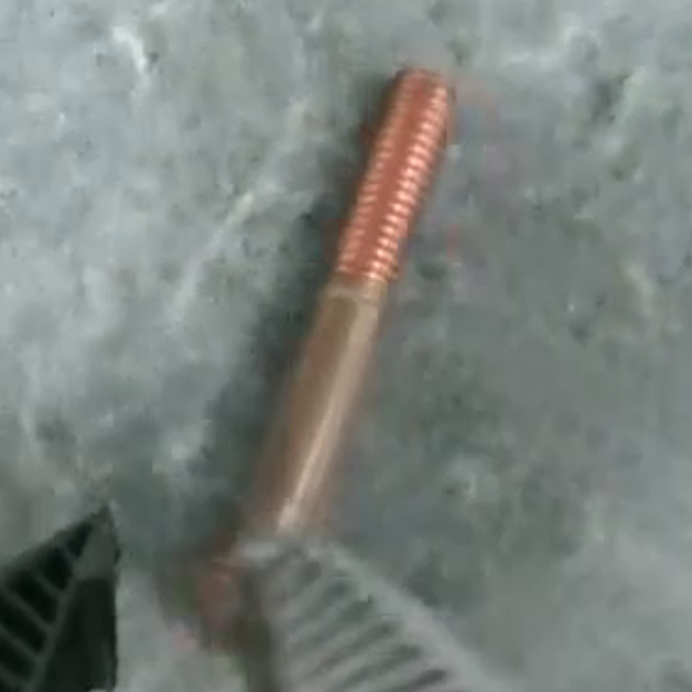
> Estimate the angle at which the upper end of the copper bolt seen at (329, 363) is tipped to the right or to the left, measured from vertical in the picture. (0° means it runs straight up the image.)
To the right by 20°
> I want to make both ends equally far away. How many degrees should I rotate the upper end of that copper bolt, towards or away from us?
Turn it towards us by 1°
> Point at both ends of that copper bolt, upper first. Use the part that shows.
(437, 74) and (225, 641)
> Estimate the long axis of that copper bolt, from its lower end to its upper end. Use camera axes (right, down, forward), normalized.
[0.34, -0.94, 0.04]
